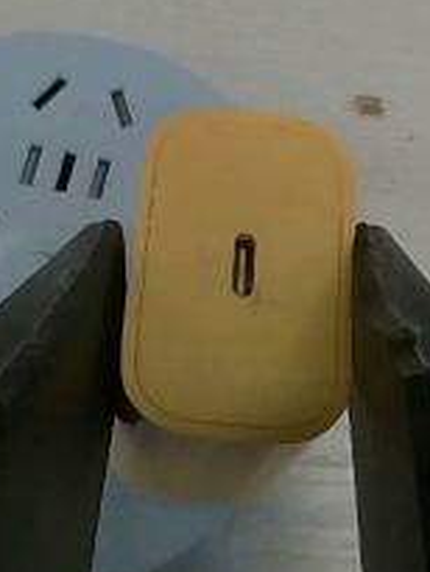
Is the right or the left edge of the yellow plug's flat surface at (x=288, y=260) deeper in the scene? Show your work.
Normal (right, down, forward): (0.13, -0.28, -0.95)
Result: the right edge
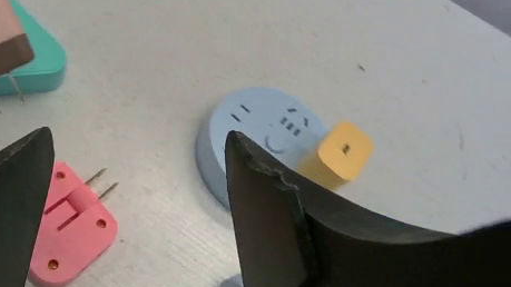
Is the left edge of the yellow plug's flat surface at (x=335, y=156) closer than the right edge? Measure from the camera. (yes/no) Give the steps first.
Normal (right, down, forward): (0.41, -0.47, -0.78)
Result: yes
